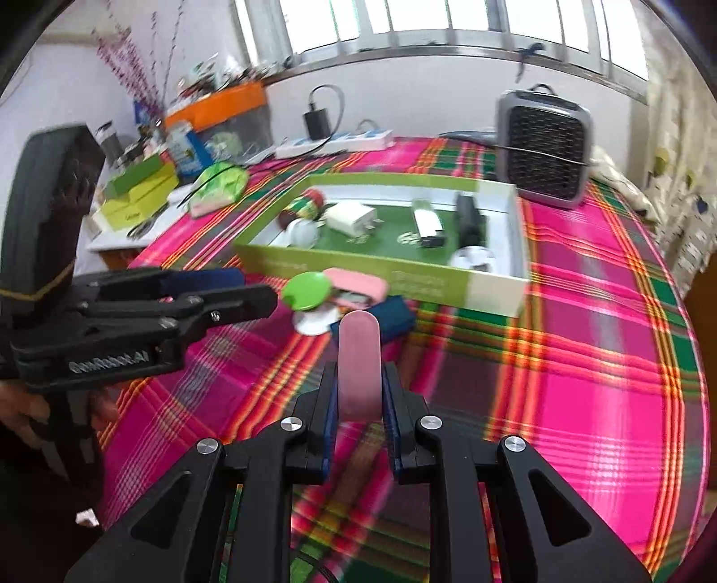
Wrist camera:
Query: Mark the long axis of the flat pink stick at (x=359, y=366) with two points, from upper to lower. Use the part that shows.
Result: (x=356, y=310) and (x=361, y=422)
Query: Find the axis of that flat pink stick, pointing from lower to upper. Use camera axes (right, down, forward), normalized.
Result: (-0.04, -0.91, 0.42)
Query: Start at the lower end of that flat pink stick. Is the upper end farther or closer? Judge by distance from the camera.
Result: farther
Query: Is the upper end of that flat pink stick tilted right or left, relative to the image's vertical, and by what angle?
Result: left by 2°
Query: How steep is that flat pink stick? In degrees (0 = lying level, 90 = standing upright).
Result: 20°
